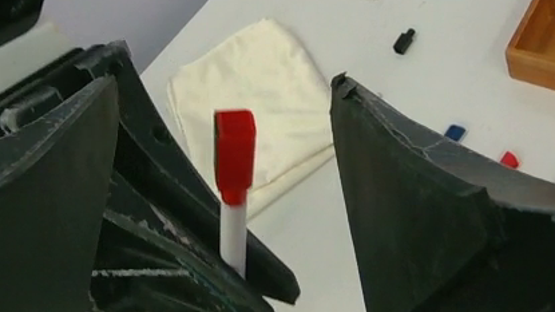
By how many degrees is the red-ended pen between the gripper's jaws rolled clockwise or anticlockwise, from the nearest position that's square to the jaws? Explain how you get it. Ends: upper (x=234, y=110); lower (x=233, y=276)
Axis, lower to upper (right, down, forward): x=0.06, y=-0.71, z=-0.71
Fingers: x=-0.05, y=-0.91, z=0.42
Result: 0 deg.
